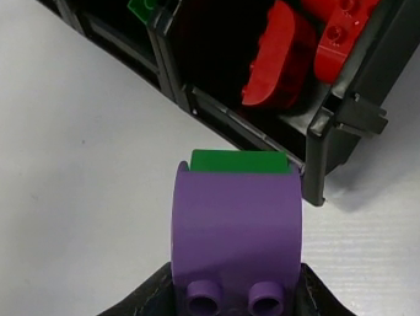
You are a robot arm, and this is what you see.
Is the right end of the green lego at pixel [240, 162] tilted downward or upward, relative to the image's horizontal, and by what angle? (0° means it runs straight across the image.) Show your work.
Ends: right [290, 163]; left [189, 160]
Result: Downward by 2°
